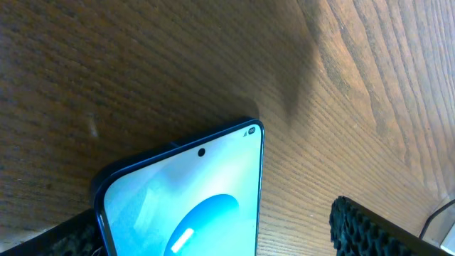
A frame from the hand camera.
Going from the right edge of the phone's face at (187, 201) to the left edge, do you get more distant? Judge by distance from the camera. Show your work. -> Normal (right, down, forward): x=0.58, y=0.30, z=-0.76
Result: no
